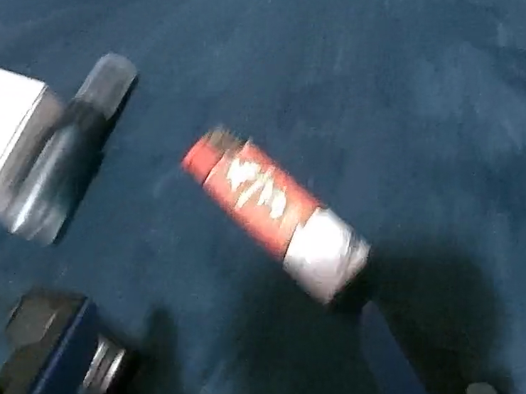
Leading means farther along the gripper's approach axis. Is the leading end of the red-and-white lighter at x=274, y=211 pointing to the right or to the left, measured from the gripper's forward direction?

To the left.

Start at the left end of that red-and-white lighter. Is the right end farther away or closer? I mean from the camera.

Closer.

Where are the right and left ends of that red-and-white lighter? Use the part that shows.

x=349, y=283 and x=199, y=139

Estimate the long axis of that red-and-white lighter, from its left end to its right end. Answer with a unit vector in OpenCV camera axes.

[0.68, 0.65, -0.35]

